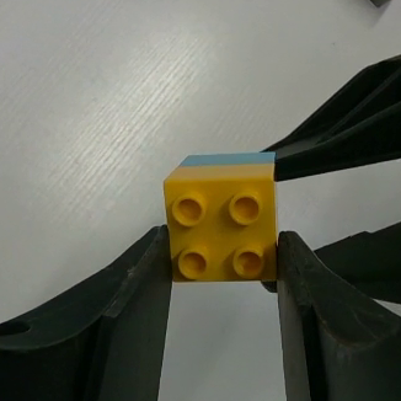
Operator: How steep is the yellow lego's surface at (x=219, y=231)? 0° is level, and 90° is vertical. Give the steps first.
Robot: Normal (right, down, forward): [-0.18, 0.23, -0.96]
Up: [0.30, -0.08, -0.95]
Result: 33°.
